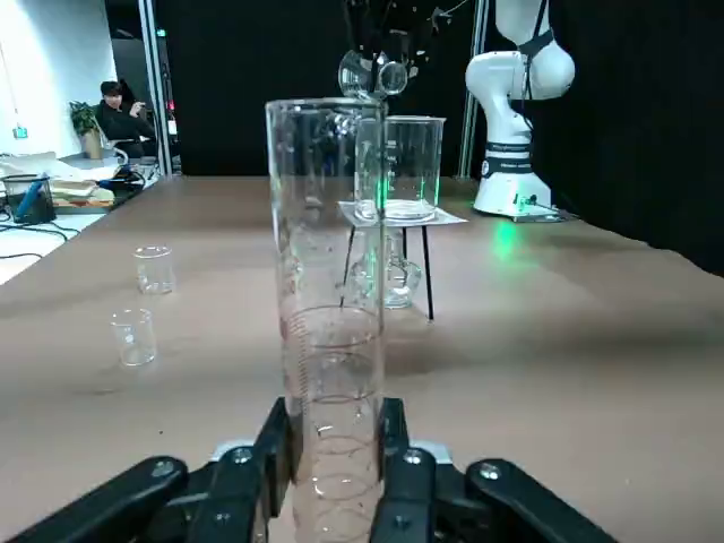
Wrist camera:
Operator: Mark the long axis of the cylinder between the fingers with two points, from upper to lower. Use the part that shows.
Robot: 315,99 and 344,542
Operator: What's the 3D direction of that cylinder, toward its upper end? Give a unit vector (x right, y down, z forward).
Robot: [-0.04, -0.97, -0.25]
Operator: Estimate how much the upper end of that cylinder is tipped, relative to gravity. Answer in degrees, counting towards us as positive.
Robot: -6
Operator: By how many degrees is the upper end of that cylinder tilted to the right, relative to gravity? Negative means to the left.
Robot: -3
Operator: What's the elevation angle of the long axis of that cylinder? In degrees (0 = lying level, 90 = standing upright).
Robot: 83 degrees
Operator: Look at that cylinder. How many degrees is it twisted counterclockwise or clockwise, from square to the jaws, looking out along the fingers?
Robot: Counterclockwise by 2 degrees
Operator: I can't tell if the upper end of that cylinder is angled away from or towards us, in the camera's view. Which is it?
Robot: Towards us
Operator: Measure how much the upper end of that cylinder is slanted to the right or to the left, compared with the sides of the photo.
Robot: To the left by 4 degrees
